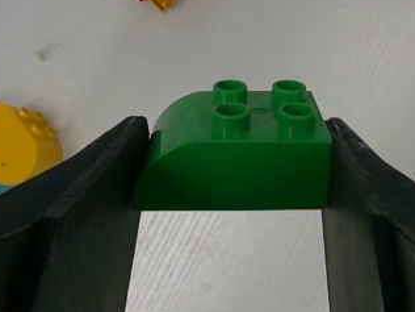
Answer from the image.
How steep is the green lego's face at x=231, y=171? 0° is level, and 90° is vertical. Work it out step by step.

Normal (right, down, forward): (-0.02, 0.53, -0.85)
Up: (-0.27, -0.09, -0.96)
Result: 39 degrees.

